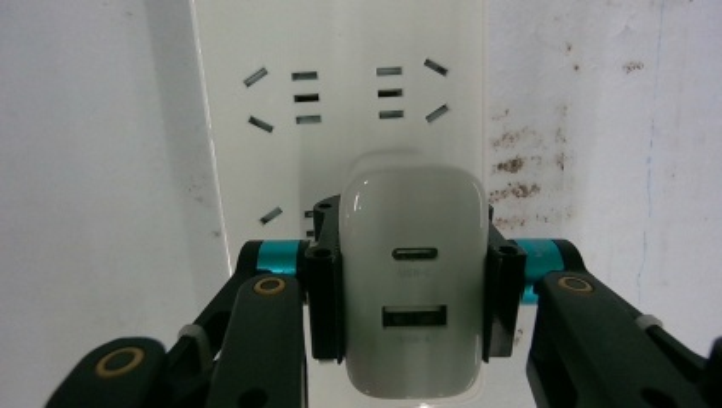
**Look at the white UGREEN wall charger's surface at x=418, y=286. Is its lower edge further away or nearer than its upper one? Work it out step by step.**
Normal (right, down, forward): [0.02, 0.18, -0.98]
Result: Further away.

